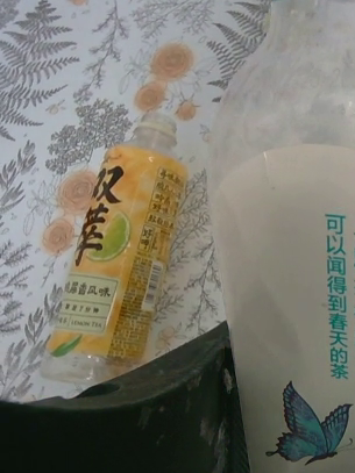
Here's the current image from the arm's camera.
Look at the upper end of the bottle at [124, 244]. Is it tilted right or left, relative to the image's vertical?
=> Right.
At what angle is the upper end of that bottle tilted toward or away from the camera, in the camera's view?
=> 12° away.
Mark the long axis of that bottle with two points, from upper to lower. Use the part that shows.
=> [159, 114] and [88, 383]
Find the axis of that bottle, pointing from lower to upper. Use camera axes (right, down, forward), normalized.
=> (0.21, -0.95, 0.22)
